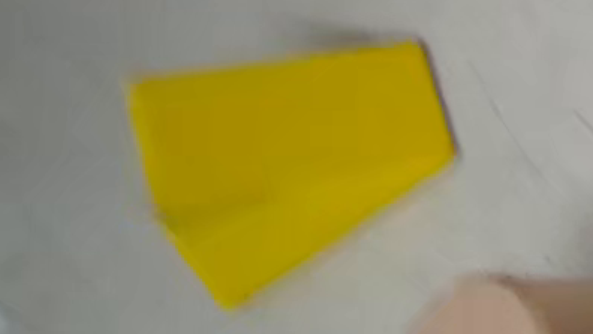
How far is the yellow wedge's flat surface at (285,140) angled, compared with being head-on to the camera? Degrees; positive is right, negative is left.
-7
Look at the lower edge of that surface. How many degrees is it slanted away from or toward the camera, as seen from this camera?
23° toward the camera
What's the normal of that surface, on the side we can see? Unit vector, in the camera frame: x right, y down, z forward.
x=-0.10, y=-0.37, z=-0.92
